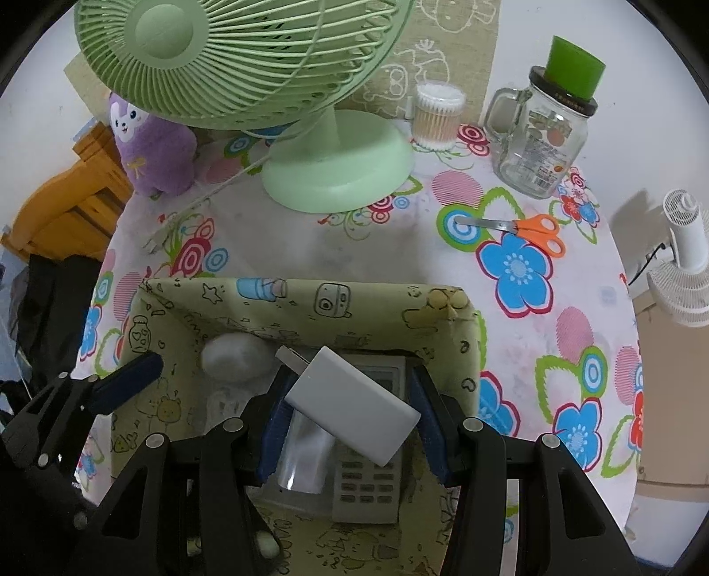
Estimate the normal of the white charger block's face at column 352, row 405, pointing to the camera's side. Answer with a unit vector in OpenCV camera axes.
[-0.04, -0.32, -0.95]

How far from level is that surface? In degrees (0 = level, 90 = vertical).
5°

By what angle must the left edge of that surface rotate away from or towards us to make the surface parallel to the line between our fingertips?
turn it towards us by 3°

